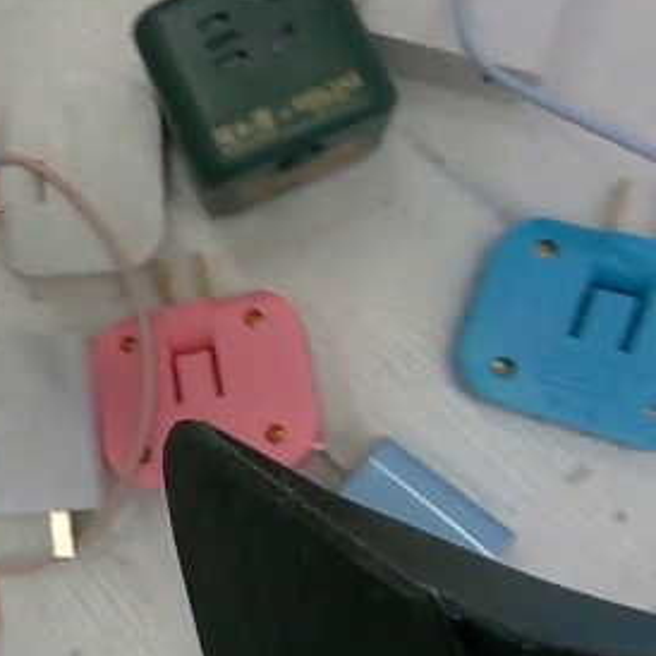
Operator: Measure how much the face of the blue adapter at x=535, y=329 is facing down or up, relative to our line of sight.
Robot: up by 4°
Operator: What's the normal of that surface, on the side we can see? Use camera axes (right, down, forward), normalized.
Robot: [0.03, -0.07, -1.00]
